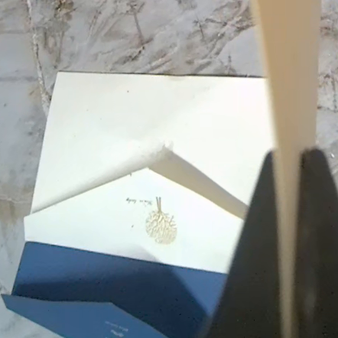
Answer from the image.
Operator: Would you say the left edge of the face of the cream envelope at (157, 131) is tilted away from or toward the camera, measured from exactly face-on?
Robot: away from the camera
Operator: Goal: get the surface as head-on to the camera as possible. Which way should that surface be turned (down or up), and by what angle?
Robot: 0 degrees
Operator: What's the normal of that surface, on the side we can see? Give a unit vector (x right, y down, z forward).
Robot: x=-0.52, y=0.05, z=-0.85
